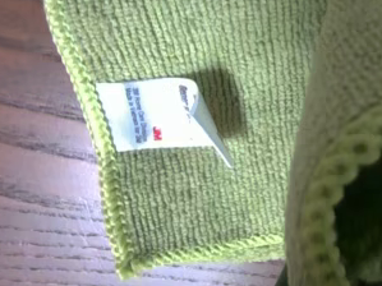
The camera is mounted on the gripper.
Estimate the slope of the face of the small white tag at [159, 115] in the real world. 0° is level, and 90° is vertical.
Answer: 4°
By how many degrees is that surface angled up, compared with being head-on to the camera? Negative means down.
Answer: -24
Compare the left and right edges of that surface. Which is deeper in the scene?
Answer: the left edge
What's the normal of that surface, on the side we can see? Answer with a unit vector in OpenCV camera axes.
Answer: x=-0.18, y=0.45, z=-0.88
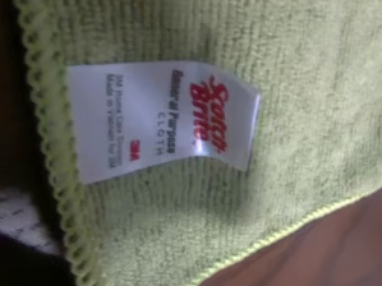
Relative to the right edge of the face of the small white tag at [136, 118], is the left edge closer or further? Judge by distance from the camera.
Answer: closer
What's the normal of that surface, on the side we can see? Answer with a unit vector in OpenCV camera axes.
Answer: x=0.57, y=0.31, z=-0.76
